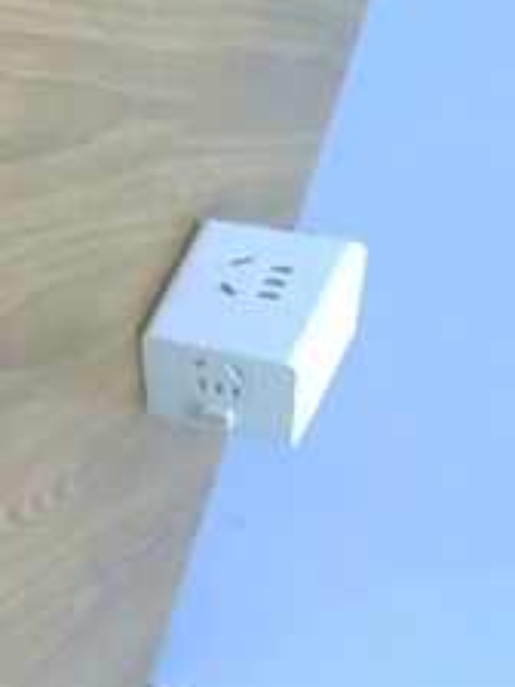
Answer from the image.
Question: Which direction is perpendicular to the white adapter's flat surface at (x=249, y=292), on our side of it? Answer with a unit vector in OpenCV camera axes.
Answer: (-0.02, -0.57, -0.82)

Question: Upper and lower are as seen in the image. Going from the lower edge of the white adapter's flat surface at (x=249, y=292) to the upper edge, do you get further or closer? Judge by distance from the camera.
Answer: further

